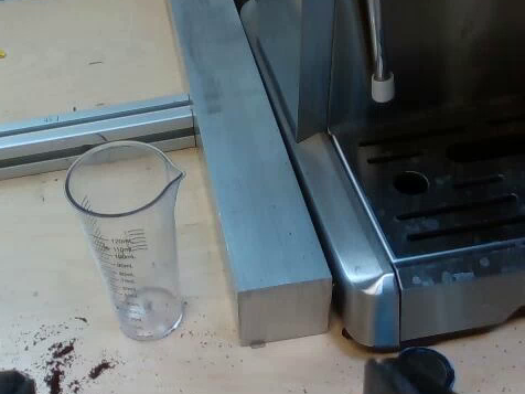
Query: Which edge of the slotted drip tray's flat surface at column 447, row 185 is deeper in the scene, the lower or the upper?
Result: upper
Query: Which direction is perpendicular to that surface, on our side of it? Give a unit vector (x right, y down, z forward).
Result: (0.00, -0.73, -0.69)
